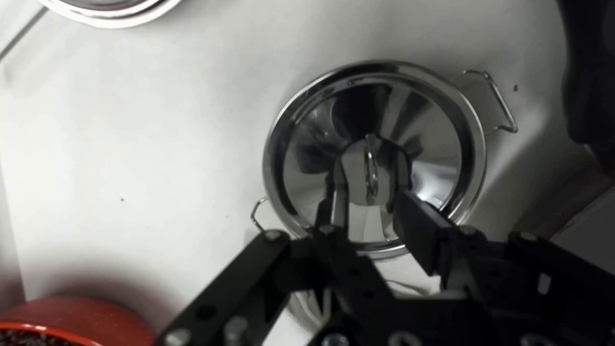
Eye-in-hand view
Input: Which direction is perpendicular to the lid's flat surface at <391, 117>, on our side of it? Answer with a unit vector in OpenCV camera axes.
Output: [-0.12, 0.36, -0.93]
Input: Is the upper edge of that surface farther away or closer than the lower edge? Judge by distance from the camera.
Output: closer
